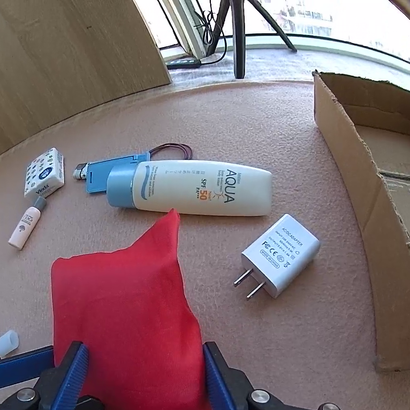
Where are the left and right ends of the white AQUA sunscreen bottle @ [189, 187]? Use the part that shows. [106, 187] and [271, 195]
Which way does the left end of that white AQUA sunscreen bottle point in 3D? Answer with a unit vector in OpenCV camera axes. (-0.98, -0.07, 0.20)
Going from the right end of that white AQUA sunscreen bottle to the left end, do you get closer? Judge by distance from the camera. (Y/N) N
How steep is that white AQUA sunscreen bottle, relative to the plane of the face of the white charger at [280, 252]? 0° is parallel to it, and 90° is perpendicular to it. 4 deg
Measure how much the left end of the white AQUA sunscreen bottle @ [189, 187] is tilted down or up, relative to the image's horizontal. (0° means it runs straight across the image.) 3 deg up
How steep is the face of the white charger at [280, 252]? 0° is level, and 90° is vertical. 0 deg
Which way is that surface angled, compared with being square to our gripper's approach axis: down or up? up
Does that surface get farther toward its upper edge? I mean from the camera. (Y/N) Y
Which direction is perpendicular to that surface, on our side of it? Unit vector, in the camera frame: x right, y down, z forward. (-0.19, -0.61, -0.77)
